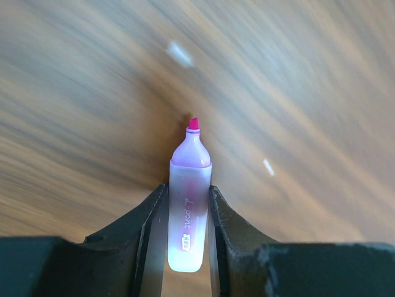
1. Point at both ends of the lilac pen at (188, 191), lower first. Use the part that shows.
(185, 272) and (191, 118)
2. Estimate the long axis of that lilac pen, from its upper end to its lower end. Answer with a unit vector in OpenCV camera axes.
x=-0.05, y=0.94, z=0.34
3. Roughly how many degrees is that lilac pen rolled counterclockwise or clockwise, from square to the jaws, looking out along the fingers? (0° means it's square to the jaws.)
Clockwise by 3 degrees.
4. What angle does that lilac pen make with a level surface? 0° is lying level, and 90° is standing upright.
5 degrees.
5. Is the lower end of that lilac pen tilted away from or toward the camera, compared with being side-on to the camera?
Away from the camera.
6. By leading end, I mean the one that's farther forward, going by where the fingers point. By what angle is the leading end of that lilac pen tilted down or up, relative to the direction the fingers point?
Up by 62 degrees.
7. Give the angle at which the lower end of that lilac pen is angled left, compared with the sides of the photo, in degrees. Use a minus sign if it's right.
3
